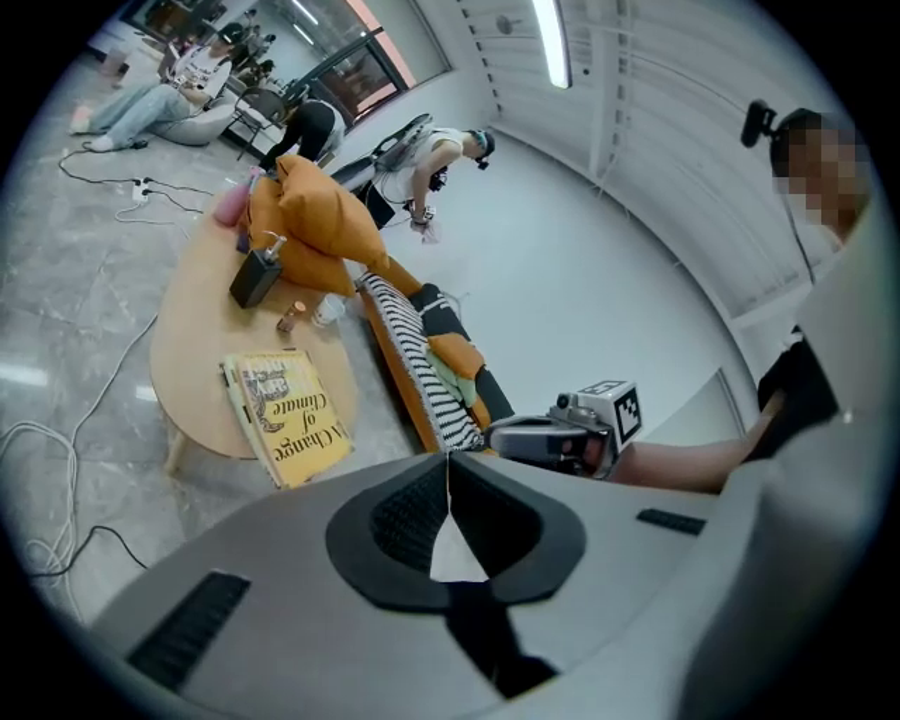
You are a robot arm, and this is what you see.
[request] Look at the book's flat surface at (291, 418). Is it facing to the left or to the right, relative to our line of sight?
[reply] right
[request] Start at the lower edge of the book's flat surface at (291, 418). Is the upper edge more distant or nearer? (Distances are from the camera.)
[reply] more distant
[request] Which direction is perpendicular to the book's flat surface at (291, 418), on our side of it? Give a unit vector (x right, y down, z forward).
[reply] (0.81, -0.52, -0.25)
